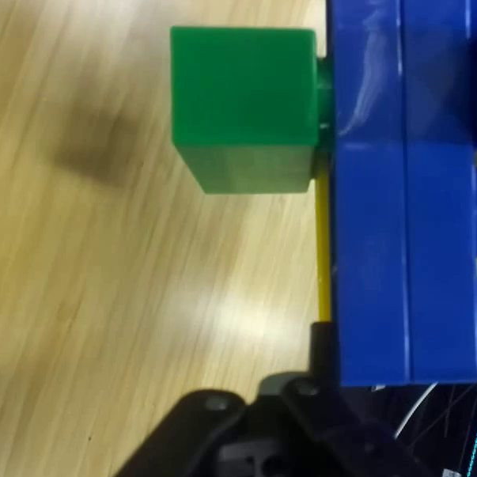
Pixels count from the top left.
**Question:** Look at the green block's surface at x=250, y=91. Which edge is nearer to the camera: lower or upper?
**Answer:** Lower.

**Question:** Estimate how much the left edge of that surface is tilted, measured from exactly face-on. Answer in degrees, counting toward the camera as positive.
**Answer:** -1

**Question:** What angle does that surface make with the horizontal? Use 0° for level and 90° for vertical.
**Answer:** 60°.

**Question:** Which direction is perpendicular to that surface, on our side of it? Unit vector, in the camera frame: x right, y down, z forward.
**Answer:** x=-0.05, y=-0.09, z=-0.99

